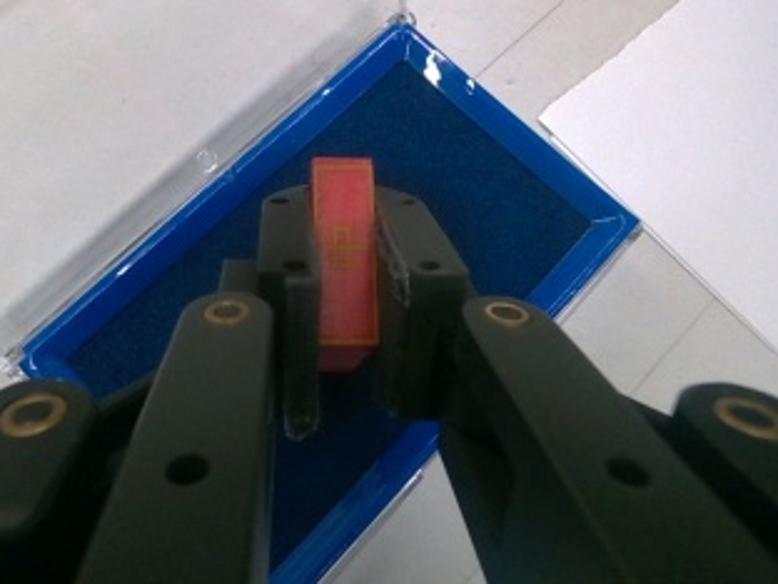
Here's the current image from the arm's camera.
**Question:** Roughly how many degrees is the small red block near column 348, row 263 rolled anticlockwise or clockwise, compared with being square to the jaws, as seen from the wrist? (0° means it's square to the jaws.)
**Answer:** 4° anticlockwise

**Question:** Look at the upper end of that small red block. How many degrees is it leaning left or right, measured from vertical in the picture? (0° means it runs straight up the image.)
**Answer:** 4° left

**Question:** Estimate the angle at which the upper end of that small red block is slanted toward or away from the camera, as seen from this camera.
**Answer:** 14° away

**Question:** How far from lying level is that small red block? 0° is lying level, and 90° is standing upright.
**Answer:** 2°

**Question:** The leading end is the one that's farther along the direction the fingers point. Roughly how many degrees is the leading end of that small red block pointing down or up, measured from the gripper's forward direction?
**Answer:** 61° up

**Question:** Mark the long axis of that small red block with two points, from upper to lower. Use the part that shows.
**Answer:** column 339, row 156 and column 356, row 368

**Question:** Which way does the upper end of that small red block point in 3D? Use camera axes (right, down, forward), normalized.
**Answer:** [-0.09, -0.98, 0.18]

